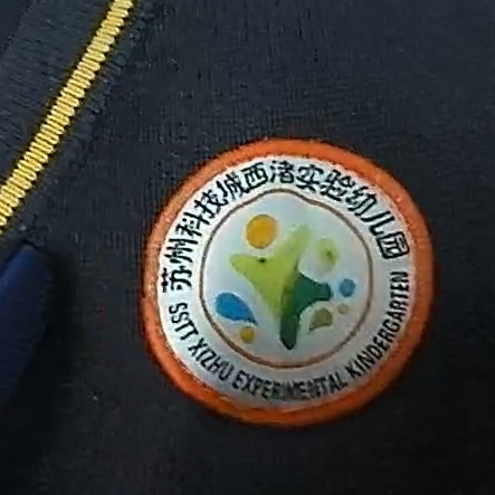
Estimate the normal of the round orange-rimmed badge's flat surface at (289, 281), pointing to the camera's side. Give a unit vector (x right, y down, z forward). [-0.06, -0.27, -0.96]
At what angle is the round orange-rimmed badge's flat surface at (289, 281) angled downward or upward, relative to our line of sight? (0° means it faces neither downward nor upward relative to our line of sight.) up by 13 deg
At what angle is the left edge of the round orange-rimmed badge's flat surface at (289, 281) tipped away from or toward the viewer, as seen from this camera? 0 deg
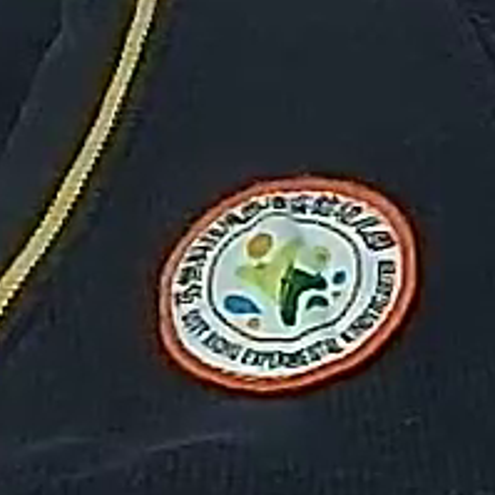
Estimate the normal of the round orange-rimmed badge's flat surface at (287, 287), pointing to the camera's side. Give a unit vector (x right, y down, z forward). [-0.18, -0.65, -0.73]
